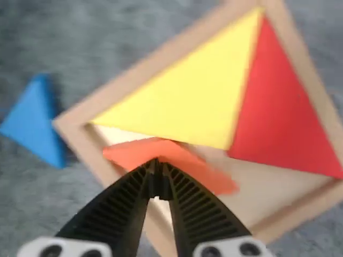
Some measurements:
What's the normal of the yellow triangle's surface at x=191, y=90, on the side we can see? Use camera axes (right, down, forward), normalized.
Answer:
x=0.05, y=0.22, z=-0.97
